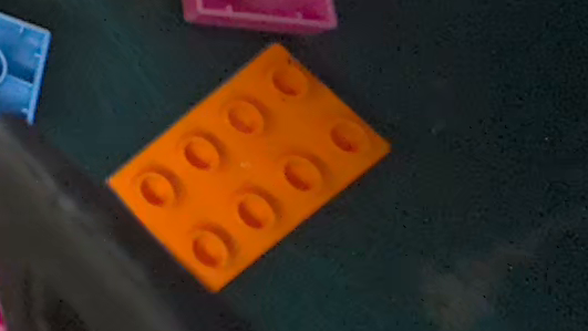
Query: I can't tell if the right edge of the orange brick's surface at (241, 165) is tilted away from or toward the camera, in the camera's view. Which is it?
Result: away from the camera
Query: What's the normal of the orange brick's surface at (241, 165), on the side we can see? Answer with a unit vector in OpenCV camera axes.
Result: [0.27, -0.05, -0.96]
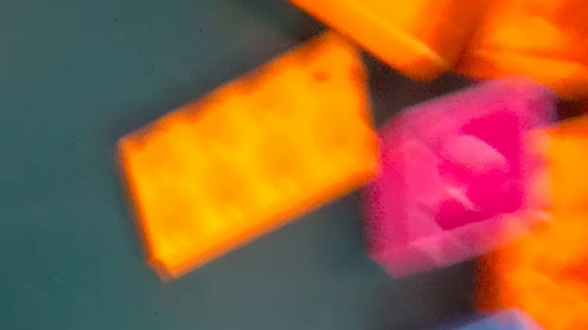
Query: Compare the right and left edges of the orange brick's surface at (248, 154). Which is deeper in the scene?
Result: the right edge
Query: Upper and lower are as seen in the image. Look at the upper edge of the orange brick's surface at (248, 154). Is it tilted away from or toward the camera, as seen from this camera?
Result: away from the camera
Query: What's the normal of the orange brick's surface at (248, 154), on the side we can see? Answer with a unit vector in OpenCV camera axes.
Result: [0.44, -0.25, -0.86]
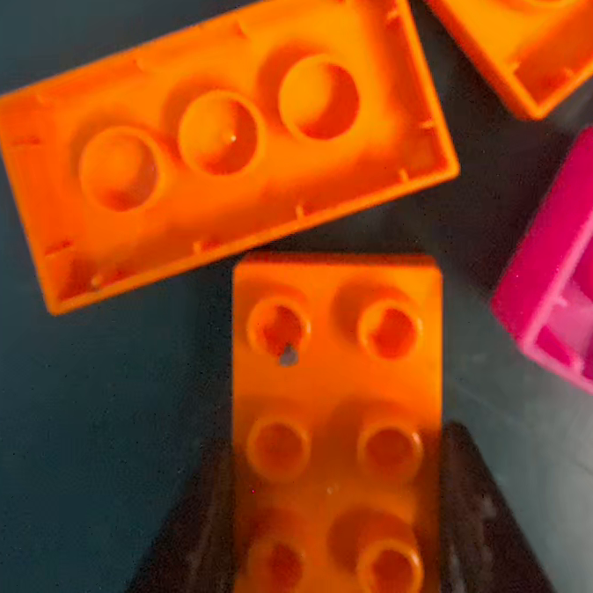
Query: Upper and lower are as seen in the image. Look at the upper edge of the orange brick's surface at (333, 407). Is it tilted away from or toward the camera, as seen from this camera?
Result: toward the camera
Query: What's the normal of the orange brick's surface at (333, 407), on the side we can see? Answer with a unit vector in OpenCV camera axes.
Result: [-0.04, 0.20, -0.98]
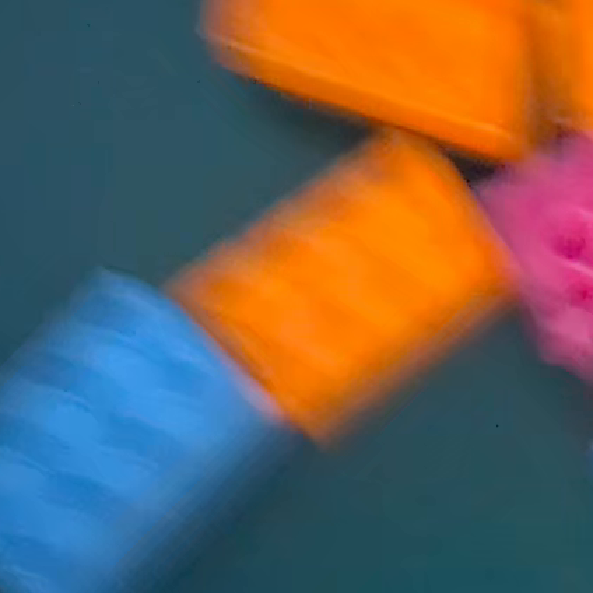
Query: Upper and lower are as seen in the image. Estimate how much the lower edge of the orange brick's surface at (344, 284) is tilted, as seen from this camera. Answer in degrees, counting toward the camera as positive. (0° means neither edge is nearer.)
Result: 23
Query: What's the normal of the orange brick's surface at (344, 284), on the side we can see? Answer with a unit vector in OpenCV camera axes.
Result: [-0.18, -0.37, -0.91]
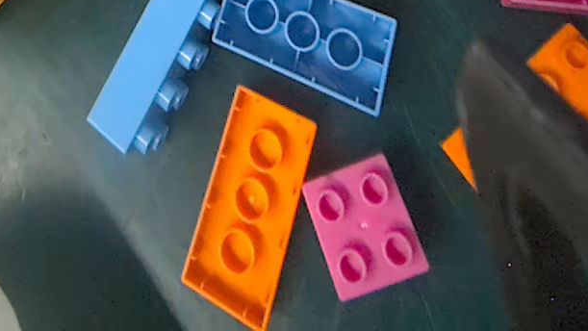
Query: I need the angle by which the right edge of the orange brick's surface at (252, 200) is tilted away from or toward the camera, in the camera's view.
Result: 7 degrees toward the camera
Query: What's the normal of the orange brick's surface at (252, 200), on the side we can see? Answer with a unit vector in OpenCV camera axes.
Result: [-0.07, 0.08, -0.99]
